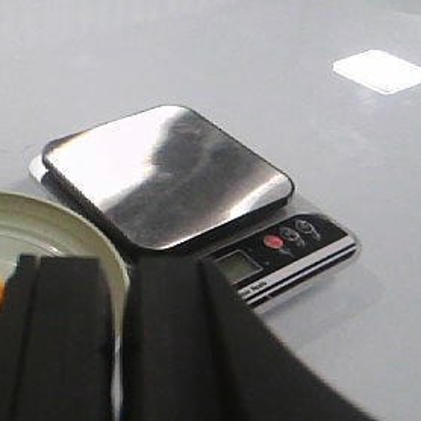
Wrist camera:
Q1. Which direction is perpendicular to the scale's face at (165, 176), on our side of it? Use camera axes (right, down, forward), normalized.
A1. x=0.12, y=-0.79, z=-0.60

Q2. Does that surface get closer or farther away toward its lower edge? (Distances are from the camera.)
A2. closer

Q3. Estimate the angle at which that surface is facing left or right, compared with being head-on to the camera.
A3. 8° right

